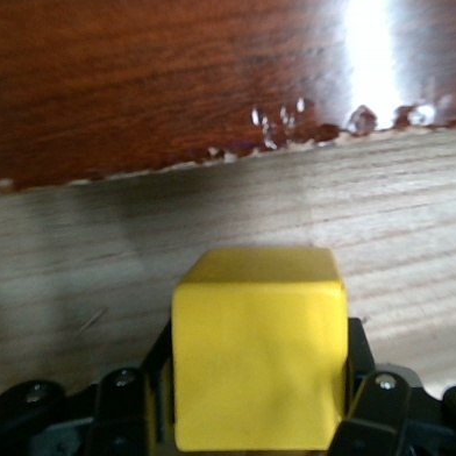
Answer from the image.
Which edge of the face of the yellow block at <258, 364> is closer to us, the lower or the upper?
Upper
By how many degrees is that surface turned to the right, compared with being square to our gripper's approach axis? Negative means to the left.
1
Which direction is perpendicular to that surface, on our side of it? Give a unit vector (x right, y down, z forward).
x=-0.13, y=0.13, z=-0.98
